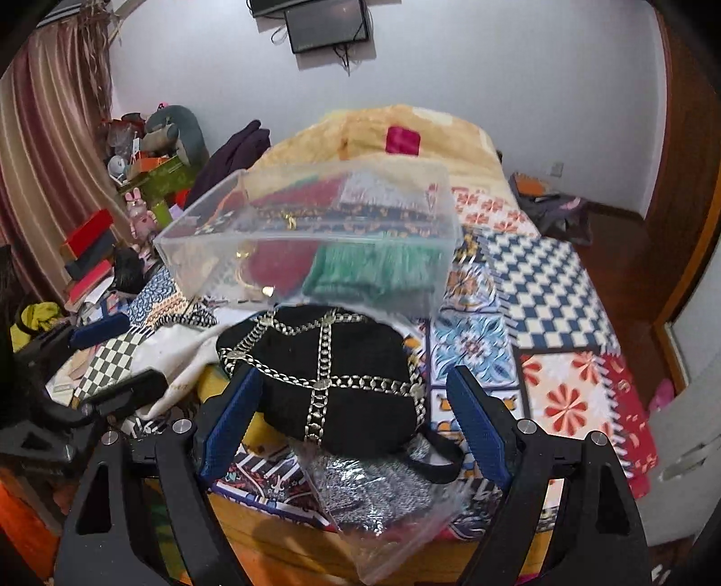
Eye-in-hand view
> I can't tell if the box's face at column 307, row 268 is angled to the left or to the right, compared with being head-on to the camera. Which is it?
left
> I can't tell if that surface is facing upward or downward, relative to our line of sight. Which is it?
down
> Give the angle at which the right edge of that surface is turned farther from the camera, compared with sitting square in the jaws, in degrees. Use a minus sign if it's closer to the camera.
-11
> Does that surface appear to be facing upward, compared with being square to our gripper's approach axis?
no
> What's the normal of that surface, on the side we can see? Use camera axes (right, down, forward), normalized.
(-0.18, 0.74, -0.64)
